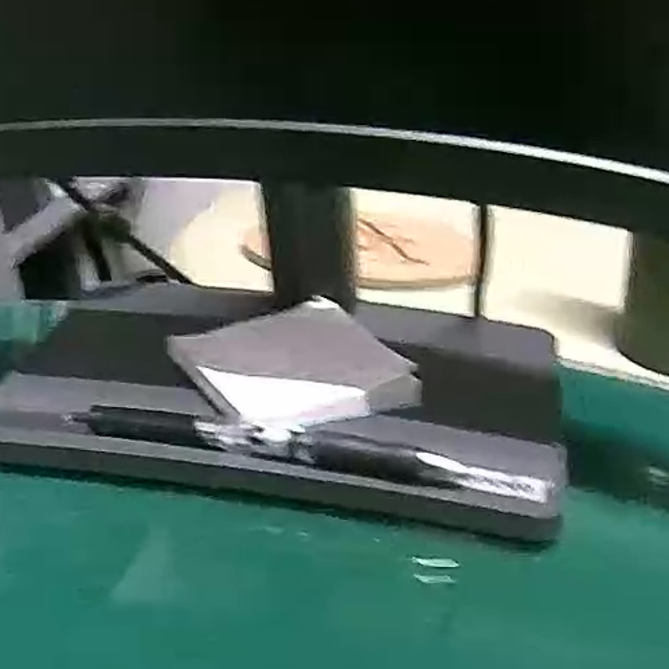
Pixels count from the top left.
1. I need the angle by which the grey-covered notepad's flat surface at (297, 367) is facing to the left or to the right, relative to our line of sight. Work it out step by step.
Normal (right, down, forward): [-0.01, -0.89, -0.46]
Result: 4 deg left
